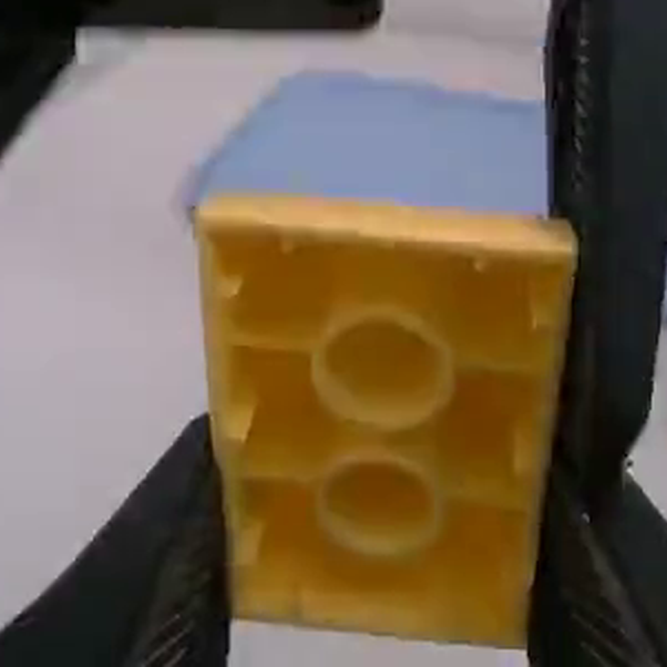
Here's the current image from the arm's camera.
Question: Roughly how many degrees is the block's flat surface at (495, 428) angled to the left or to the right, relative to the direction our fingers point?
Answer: left by 6 degrees

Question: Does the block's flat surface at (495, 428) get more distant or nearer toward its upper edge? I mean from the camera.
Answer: nearer

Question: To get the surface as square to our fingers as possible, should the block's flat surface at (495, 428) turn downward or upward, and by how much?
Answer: turn it down by 7 degrees

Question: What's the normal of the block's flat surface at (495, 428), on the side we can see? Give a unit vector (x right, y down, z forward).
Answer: (-0.14, 0.52, -0.84)

